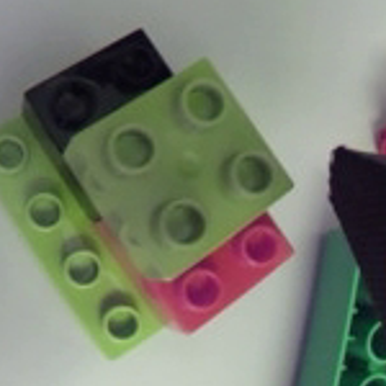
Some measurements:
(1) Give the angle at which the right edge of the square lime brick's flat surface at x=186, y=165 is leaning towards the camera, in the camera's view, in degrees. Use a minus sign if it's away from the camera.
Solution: -9
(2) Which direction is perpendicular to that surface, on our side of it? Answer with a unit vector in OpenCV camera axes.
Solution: x=0.17, y=-0.06, z=-0.98
